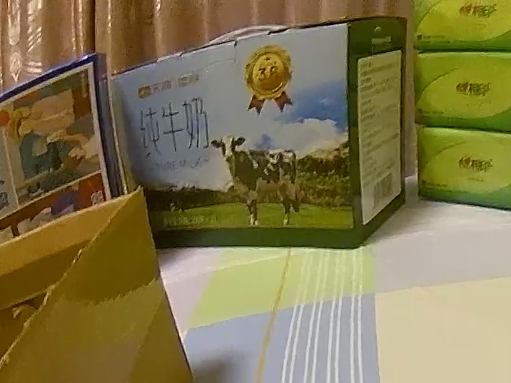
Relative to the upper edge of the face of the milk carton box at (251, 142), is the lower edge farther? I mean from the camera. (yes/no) yes
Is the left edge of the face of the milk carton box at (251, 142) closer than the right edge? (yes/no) no
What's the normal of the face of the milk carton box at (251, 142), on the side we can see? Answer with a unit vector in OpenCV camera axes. [-0.54, 0.33, -0.78]
